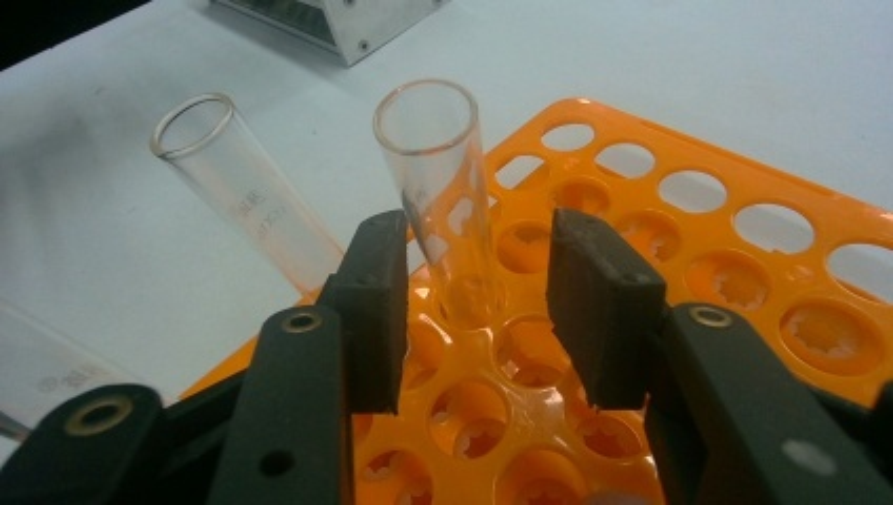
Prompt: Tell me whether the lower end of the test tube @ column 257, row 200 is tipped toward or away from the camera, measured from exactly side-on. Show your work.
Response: Ends: lower column 329, row 279; upper column 174, row 108
Axis, upper to lower (right, down, forward): (0.22, 0.52, 0.82)
Result: Away

